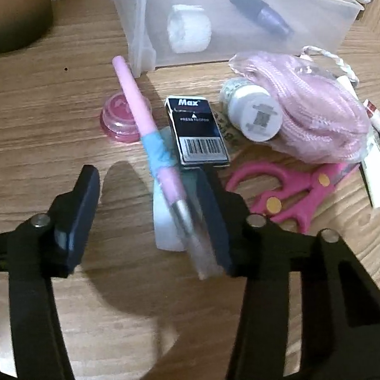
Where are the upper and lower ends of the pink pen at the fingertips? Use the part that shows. (115, 56) and (211, 275)
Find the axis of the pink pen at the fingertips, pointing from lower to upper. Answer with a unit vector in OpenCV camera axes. (-0.41, -0.86, 0.31)
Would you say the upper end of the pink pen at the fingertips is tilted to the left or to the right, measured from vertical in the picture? To the left.
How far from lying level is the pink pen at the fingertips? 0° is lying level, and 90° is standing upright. 1 degree.
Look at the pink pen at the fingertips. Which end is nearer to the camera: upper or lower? The lower end.
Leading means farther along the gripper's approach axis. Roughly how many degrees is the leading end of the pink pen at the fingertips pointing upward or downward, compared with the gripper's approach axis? Upward by 33 degrees.
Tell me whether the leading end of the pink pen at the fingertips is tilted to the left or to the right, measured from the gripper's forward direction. To the left.
